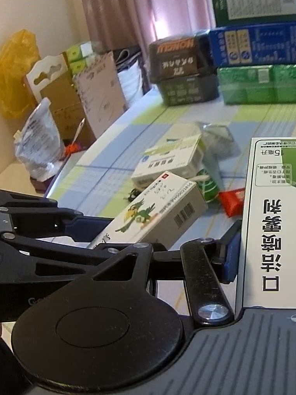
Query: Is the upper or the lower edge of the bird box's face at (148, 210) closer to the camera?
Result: the lower edge
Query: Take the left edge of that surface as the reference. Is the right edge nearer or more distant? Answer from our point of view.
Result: nearer
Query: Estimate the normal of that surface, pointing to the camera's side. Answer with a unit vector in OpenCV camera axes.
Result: (-0.45, -0.68, -0.58)
